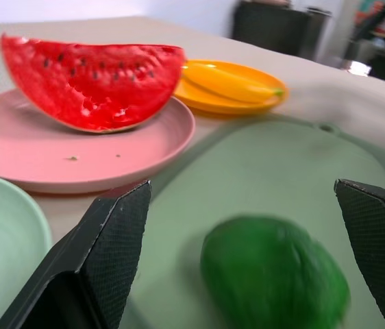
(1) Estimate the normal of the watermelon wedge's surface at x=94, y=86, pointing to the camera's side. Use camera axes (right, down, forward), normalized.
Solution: x=0.26, y=0.10, z=-0.96
